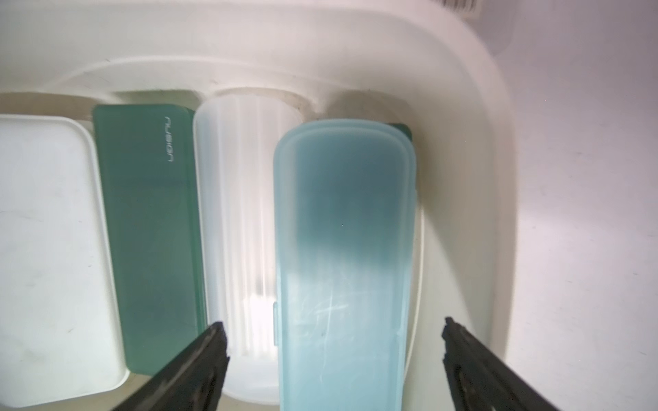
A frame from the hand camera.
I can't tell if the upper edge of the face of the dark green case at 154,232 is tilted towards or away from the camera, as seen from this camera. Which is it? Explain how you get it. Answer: Normal (right, down, forward): x=-0.09, y=0.17, z=-0.98
Result: towards the camera
